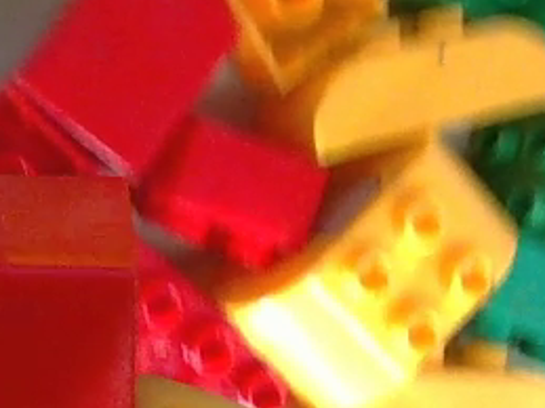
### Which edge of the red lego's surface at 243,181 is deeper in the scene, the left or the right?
Right.

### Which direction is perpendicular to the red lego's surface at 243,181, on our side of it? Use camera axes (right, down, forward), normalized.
(0.44, 0.11, -0.89)

